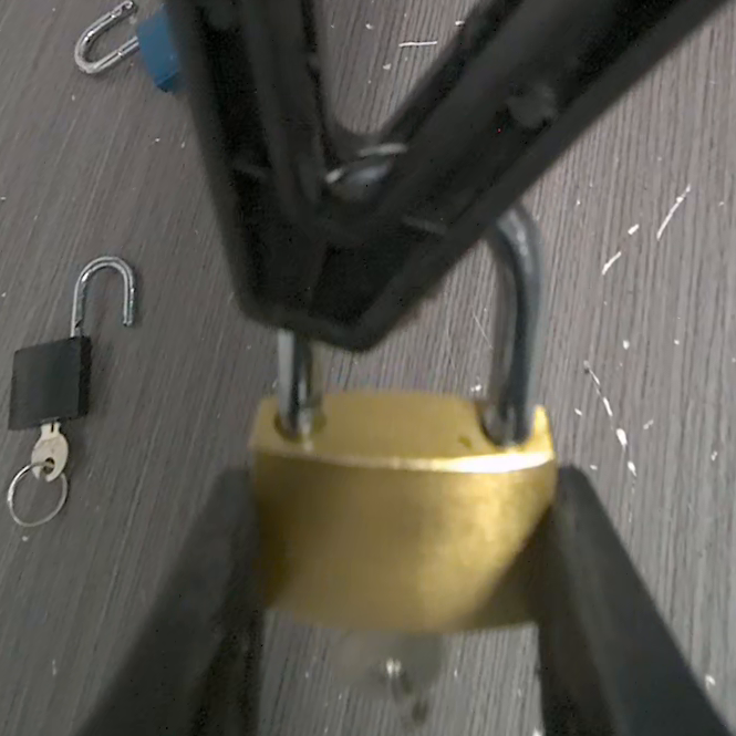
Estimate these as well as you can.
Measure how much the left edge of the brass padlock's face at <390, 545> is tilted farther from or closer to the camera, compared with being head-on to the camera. 4 deg farther from the camera
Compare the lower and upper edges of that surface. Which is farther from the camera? the lower edge
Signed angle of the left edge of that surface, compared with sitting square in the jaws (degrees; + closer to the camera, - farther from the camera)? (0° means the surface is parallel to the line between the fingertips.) -3
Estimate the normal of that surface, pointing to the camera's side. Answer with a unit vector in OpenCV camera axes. [-0.08, 0.58, -0.81]
